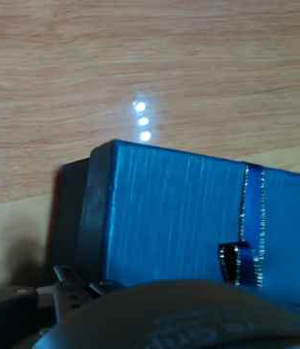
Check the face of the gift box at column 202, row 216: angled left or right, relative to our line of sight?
Right
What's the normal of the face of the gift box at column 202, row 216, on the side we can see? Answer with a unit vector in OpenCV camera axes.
(0.51, -0.13, -0.85)
